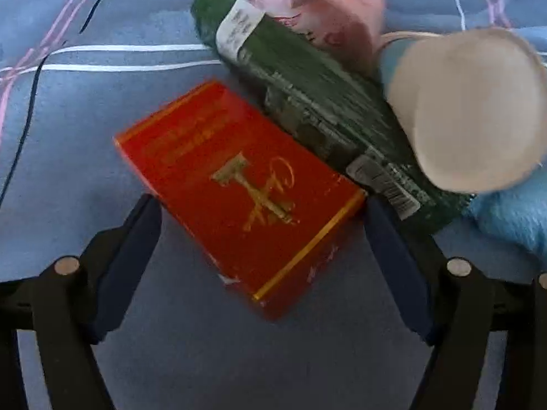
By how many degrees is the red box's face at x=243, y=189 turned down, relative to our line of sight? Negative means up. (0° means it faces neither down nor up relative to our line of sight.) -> -29
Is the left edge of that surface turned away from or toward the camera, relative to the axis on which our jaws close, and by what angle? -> away from the camera by 2°
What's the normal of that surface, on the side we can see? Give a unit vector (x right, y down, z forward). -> (0.00, -0.45, -0.89)
